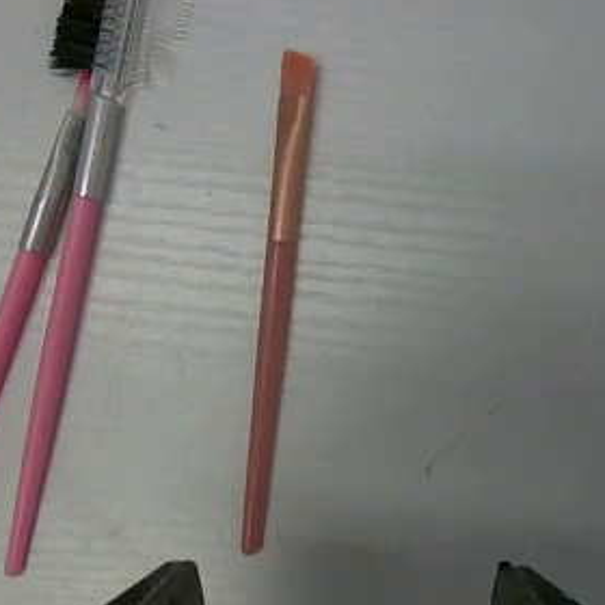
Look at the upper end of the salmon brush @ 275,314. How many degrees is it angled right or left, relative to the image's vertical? Right by 6°.
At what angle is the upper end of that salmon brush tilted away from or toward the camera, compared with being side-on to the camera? 0°.
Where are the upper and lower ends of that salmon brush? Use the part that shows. 302,53 and 251,554
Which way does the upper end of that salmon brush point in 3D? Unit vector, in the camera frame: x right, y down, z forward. (0.11, -0.99, 0.01)
